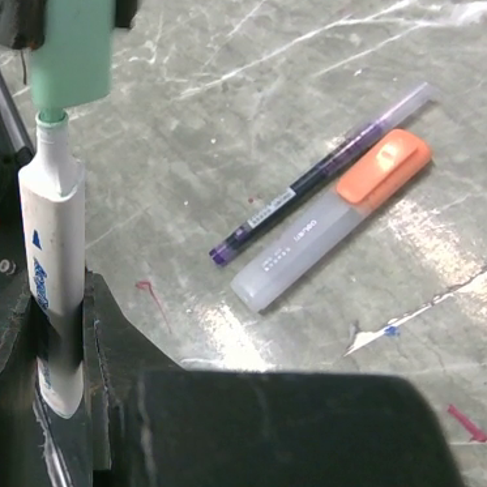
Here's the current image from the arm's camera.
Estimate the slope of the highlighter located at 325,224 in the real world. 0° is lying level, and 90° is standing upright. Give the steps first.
Ends: right 418,138; left 242,300
Axis, left to right (right, down, forward): x=0.70, y=-0.70, z=-0.10
Up: x=-0.31, y=-0.30, z=-0.90
Result: 5°
